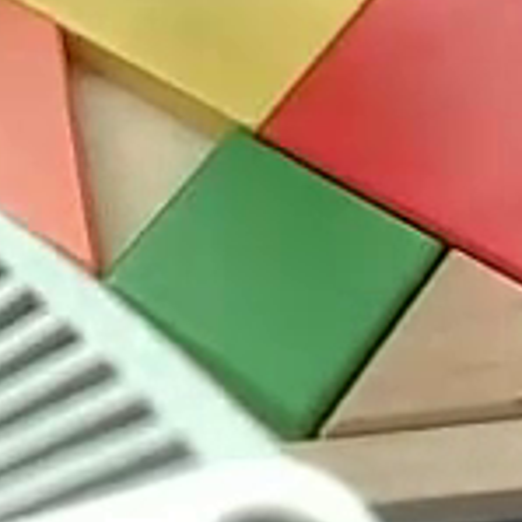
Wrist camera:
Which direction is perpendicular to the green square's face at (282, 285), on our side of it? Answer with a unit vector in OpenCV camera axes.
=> (-0.04, -0.53, -0.85)
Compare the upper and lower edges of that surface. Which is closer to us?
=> Lower.
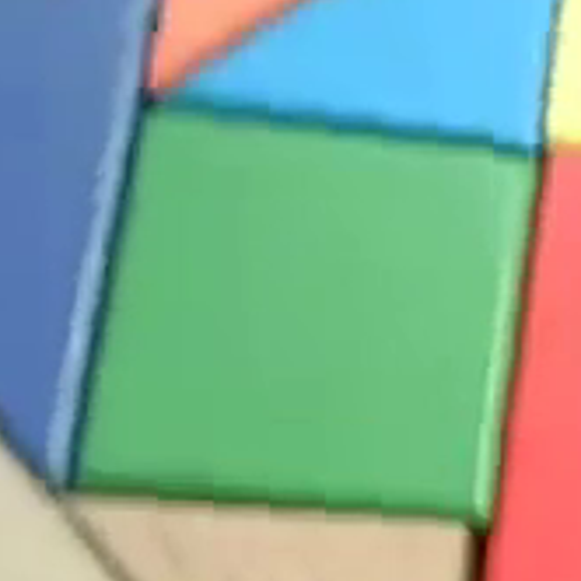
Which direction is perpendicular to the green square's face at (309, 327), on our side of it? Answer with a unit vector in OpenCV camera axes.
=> (-0.28, -0.45, -0.85)
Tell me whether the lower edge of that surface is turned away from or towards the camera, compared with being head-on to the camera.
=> Towards.
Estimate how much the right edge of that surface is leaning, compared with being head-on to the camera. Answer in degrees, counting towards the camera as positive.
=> 17
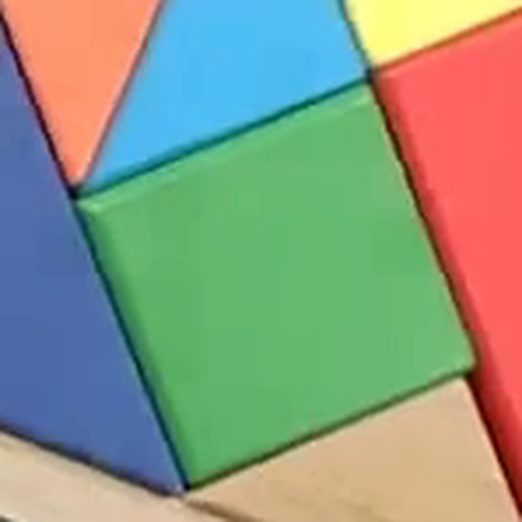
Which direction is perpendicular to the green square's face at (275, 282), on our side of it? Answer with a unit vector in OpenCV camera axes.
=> (0.41, 0.07, -0.91)
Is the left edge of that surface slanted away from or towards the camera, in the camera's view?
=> Towards.
